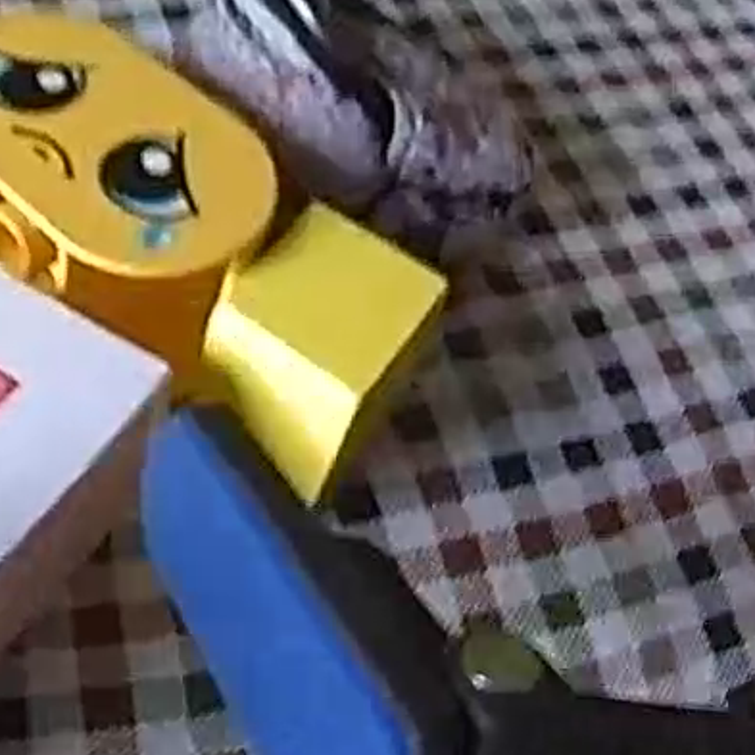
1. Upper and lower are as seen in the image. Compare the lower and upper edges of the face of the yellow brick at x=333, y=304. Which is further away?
Upper
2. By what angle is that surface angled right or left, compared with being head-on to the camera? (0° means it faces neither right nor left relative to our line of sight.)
Right by 15 degrees
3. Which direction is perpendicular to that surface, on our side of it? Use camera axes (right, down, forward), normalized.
(0.24, -0.59, -0.77)
